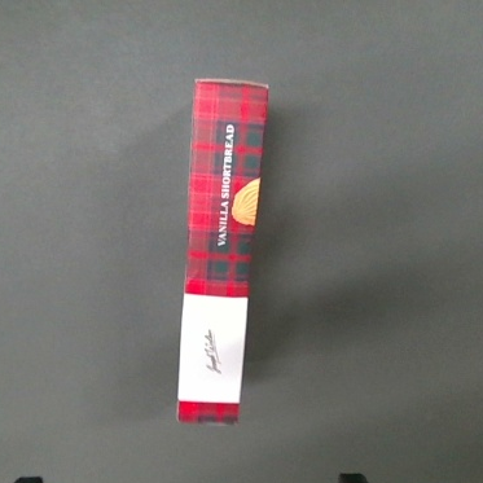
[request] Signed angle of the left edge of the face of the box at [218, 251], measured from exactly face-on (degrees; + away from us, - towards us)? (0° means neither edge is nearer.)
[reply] -2
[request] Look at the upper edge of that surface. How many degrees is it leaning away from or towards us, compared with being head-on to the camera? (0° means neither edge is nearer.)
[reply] Towards by 15°.
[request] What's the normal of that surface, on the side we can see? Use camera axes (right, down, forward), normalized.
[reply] (0.09, 0.23, -0.97)
